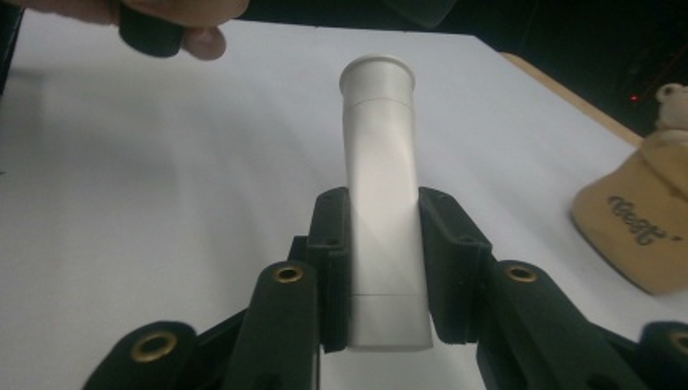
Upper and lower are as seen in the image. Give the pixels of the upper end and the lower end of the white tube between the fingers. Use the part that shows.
(374, 55) and (397, 350)
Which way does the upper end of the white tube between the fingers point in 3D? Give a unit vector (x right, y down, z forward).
[-0.02, -0.89, 0.45]
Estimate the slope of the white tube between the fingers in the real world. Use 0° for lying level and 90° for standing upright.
18 degrees
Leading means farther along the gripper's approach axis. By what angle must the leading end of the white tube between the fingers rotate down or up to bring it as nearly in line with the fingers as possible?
turn it 45 degrees down
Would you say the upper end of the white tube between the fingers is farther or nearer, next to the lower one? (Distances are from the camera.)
farther
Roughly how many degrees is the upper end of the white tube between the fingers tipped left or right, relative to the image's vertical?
4 degrees left
